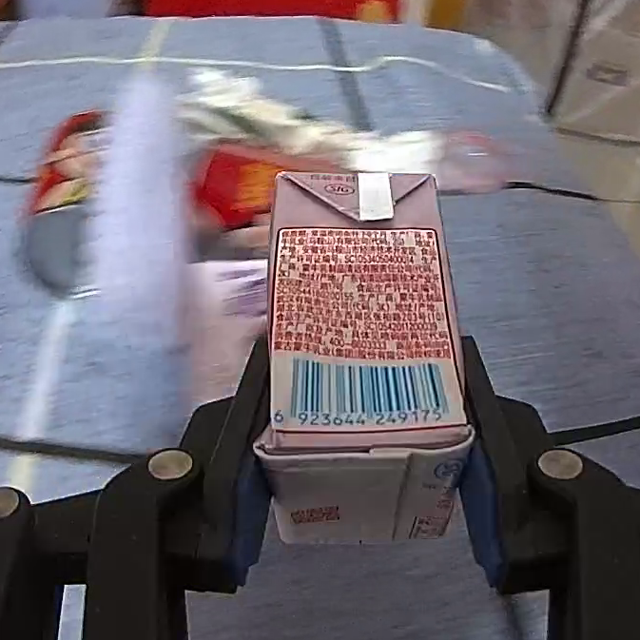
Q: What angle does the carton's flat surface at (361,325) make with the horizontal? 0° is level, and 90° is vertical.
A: 7 degrees
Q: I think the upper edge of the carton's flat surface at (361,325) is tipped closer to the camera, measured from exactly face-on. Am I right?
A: nope
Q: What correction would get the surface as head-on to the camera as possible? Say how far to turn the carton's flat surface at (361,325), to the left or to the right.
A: turn it to the left by 5 degrees
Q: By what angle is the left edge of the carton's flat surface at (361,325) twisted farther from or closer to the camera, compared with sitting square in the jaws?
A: closer to the camera by 4 degrees
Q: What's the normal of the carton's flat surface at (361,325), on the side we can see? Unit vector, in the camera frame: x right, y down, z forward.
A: [0.01, -0.59, -0.80]
